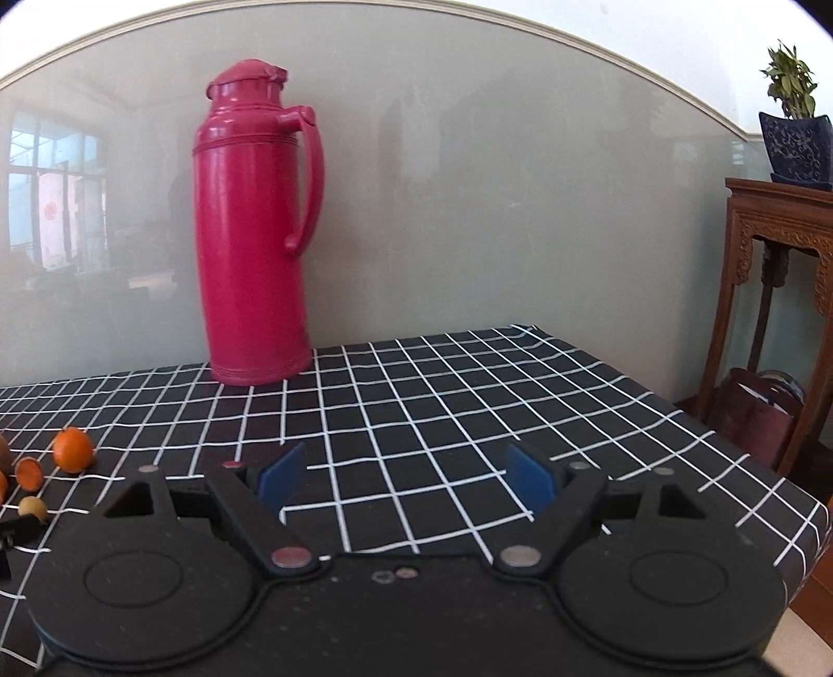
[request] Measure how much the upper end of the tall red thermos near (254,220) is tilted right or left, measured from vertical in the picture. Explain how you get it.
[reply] Ends: upper (265,58); lower (263,384)
Result: 0 degrees.
